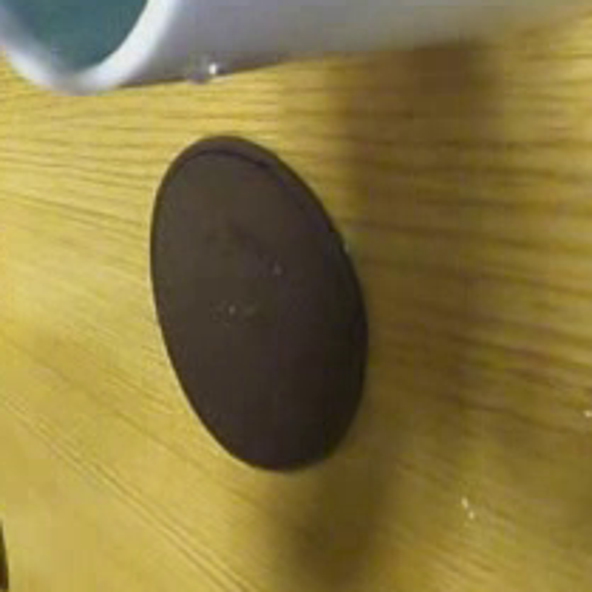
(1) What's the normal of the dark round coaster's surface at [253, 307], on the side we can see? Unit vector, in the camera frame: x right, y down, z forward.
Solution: [-0.75, 0.25, -0.61]
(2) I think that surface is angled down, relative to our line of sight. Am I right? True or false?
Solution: True.
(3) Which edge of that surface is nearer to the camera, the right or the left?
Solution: Right.
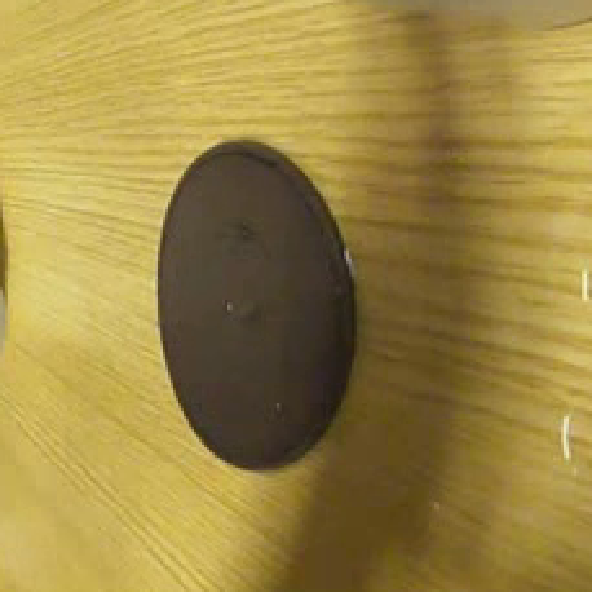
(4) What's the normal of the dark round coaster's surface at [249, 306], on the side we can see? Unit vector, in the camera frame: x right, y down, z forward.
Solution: [-0.77, 0.09, -0.63]
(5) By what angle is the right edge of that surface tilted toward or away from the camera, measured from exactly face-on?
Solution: 54° toward.
